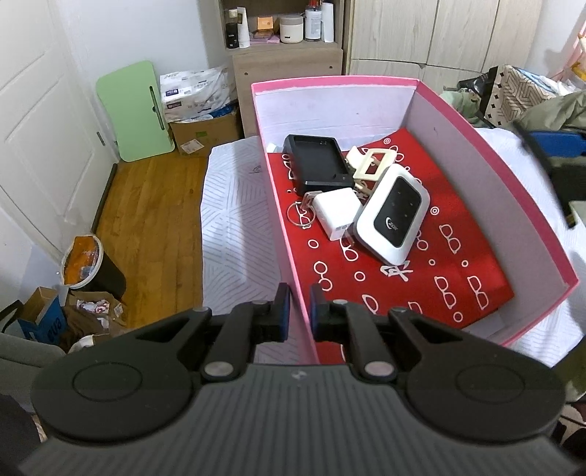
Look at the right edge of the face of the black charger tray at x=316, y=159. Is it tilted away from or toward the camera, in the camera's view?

away

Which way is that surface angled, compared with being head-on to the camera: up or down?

up

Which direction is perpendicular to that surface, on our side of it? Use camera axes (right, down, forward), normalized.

x=0.16, y=-0.52, z=-0.84

